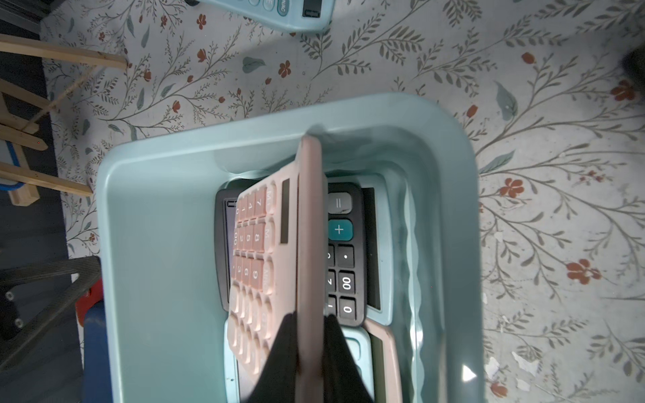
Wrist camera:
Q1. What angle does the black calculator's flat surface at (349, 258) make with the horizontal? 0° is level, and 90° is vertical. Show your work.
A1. Normal (right, down, forward): [-0.37, 0.09, -0.92]
Up: [-0.31, 0.06, -0.95]
Result: 4°

